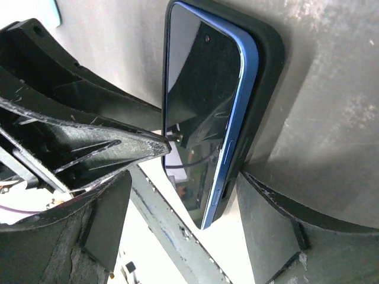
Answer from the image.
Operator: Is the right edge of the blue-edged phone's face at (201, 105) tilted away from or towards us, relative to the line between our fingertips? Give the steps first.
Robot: Normal (right, down, forward): x=-0.86, y=0.28, z=-0.43
Line between the fingertips: x=1.00, y=0.01, z=0.01
Result: Towards us
